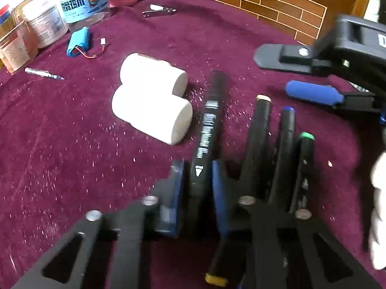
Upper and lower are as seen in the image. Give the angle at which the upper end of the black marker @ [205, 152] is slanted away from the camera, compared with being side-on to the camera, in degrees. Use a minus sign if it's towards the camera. 29
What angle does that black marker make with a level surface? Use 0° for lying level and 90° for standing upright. 2°
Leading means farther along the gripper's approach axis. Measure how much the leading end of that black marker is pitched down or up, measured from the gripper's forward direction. up by 41°
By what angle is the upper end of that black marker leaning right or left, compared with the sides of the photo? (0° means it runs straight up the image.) right by 10°
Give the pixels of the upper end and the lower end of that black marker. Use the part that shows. [218, 70] and [189, 233]
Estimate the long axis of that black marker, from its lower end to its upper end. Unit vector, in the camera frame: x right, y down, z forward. (0.19, -0.88, 0.43)
